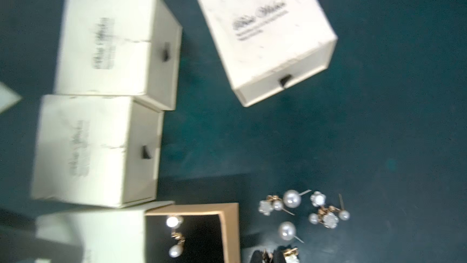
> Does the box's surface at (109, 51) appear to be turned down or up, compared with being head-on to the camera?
Up
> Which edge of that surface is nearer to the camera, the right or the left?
Right
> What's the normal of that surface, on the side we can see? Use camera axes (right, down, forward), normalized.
x=-0.22, y=-0.19, z=-0.96
